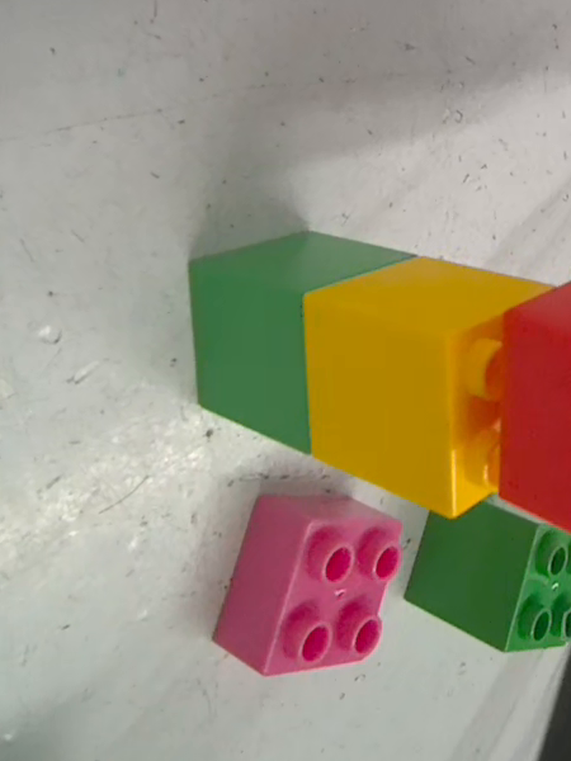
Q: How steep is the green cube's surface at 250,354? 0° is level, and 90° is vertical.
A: 88°
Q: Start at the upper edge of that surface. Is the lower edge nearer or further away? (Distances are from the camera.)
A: further away
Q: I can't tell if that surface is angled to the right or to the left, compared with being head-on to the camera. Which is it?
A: left
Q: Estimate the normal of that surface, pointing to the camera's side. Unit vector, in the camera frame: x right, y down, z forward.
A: (-0.77, 0.31, -0.56)
